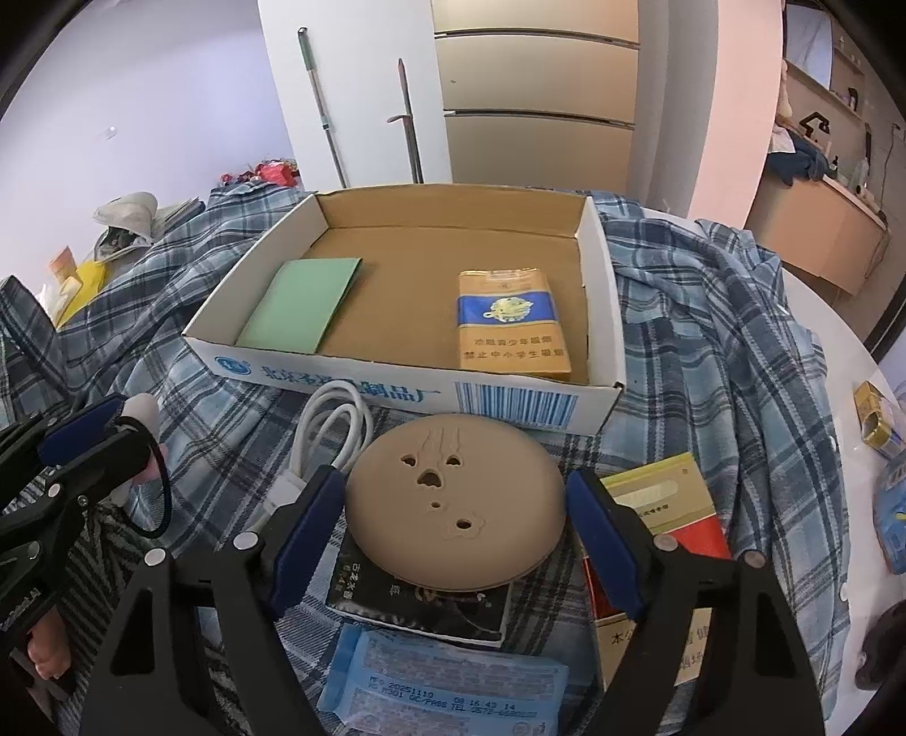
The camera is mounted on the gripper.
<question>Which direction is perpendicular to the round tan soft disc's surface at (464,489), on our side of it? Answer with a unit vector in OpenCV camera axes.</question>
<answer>(-0.04, -0.80, -0.60)</answer>
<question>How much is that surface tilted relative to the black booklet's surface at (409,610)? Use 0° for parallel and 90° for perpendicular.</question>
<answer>14°</answer>
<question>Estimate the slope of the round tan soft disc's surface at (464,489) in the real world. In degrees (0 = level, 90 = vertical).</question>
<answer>16°</answer>
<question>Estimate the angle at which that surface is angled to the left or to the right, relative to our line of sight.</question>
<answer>1° left</answer>
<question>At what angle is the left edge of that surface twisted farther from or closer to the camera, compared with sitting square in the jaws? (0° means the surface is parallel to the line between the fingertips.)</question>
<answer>3° farther</answer>
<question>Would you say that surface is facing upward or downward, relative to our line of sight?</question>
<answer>up</answer>
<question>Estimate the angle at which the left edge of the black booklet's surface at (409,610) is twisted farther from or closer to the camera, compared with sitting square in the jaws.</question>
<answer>6° farther</answer>
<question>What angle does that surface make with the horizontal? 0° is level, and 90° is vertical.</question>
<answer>2°</answer>
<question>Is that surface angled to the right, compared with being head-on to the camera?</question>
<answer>no</answer>
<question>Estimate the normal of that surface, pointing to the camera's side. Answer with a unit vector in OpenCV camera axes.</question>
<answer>(-0.10, -0.64, -0.76)</answer>
